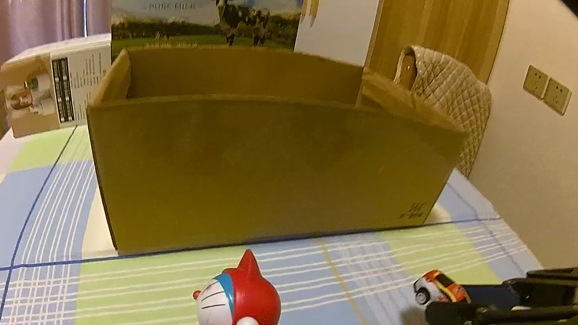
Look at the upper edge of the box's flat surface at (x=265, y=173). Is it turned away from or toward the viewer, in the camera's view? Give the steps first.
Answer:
Normal (right, down, forward): x=0.34, y=0.53, z=-0.78
Result: toward
